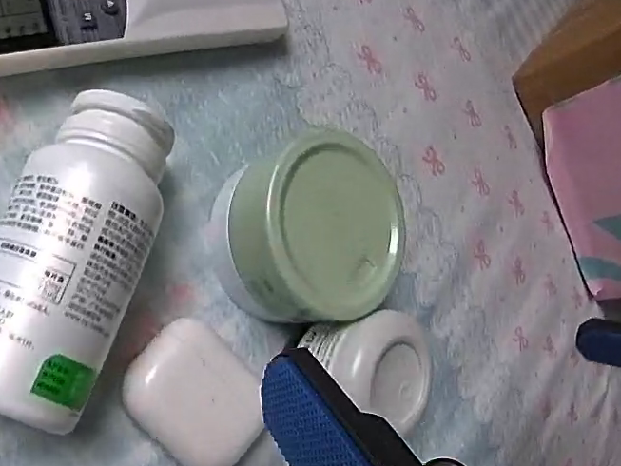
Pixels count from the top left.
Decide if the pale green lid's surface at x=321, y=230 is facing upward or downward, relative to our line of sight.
up
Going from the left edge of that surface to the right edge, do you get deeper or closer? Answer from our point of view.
deeper
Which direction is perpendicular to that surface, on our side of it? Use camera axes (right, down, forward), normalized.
x=0.61, y=-0.13, z=-0.78
